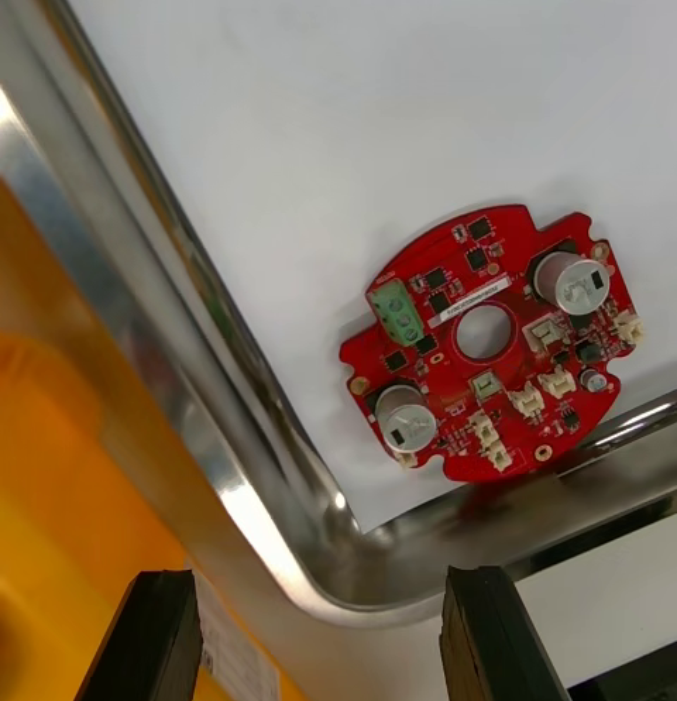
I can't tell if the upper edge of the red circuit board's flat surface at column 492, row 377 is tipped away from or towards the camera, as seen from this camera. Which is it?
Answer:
Towards the camera.
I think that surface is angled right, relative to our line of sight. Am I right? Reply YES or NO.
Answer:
YES
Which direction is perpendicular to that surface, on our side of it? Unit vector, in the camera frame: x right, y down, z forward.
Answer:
(0.10, 0.34, -0.94)
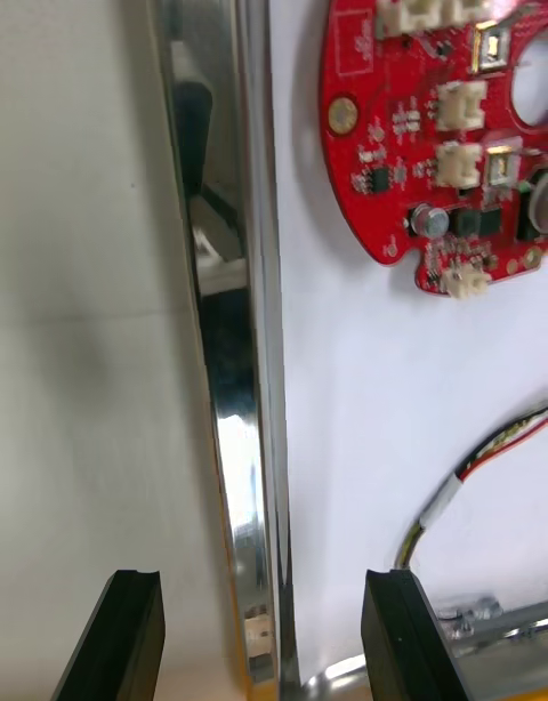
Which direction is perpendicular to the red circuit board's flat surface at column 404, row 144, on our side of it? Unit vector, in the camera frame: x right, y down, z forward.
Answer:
(0.19, 0.38, -0.91)
